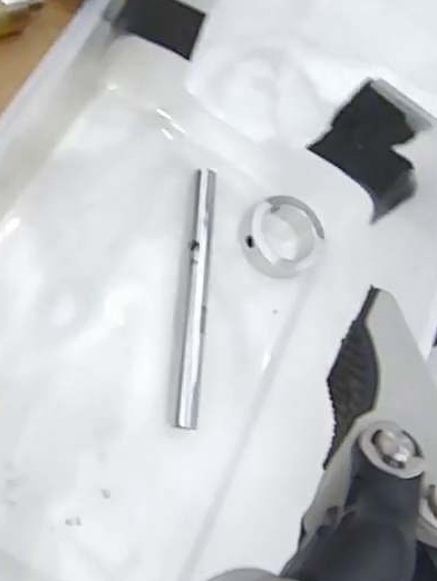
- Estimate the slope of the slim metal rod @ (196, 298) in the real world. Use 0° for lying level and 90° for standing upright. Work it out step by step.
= Ends: lower (185, 429); upper (206, 169)
Axis, upper to lower (right, down, forward): [-0.07, 0.95, -0.30]
Up: [0.47, -0.23, -0.85]
Result: 0°
